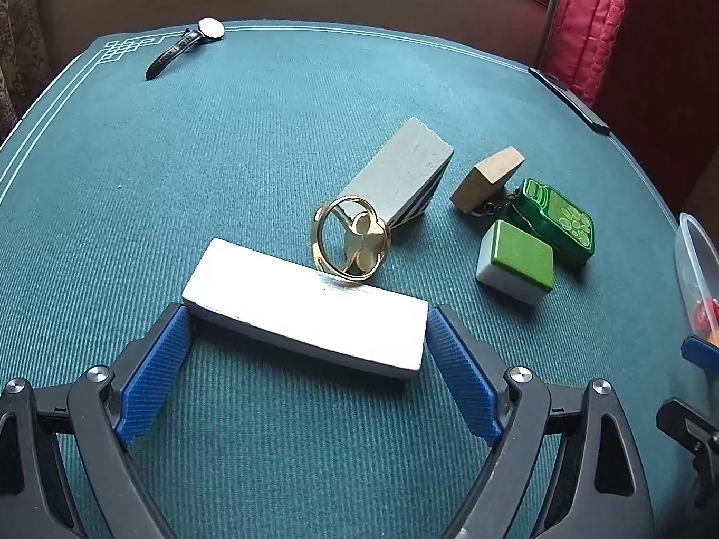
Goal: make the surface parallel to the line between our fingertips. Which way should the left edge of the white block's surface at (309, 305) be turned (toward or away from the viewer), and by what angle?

Turn it away from the viewer by 3 deg

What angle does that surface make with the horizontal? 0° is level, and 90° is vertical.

3 deg

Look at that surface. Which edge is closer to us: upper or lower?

Lower

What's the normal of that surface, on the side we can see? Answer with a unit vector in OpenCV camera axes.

[0.20, -0.54, -0.82]

